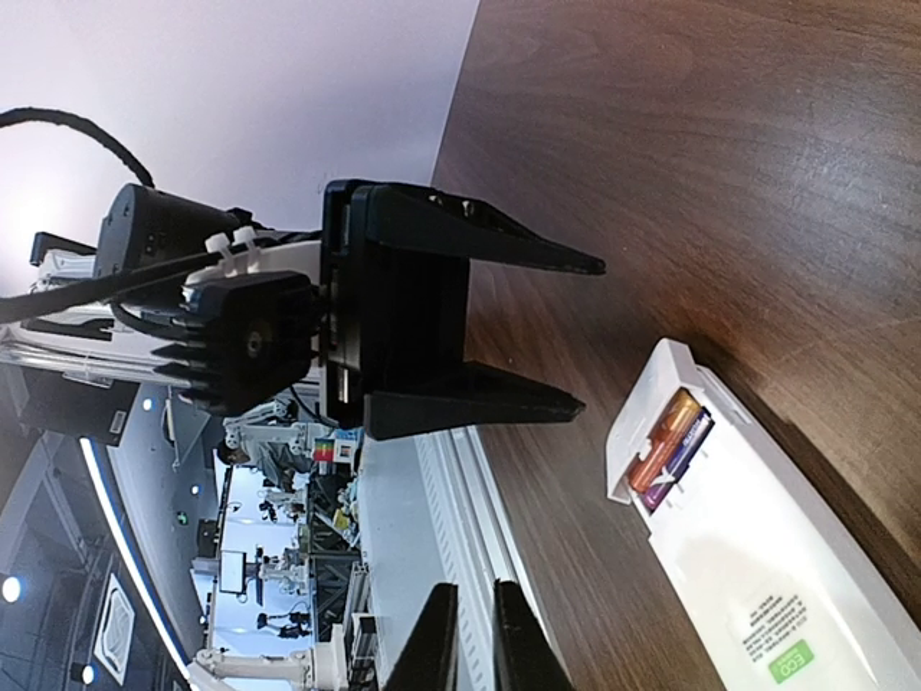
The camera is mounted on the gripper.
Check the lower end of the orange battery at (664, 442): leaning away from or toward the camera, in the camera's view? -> Away from the camera
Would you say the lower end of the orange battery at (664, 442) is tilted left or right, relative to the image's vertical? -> Left
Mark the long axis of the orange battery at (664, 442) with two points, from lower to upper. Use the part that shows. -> (634, 489) and (692, 394)
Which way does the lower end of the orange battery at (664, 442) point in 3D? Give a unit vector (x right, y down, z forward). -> x=-0.25, y=0.84, z=0.49
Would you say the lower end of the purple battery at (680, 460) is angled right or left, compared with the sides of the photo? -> Left
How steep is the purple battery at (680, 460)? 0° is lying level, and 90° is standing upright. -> 0 deg
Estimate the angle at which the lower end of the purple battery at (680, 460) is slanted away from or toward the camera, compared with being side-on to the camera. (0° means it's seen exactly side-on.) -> 32 deg away from the camera
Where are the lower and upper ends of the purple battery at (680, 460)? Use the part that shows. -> (647, 507) and (710, 412)
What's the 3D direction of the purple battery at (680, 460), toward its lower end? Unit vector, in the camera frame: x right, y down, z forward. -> x=-0.24, y=0.83, z=0.50
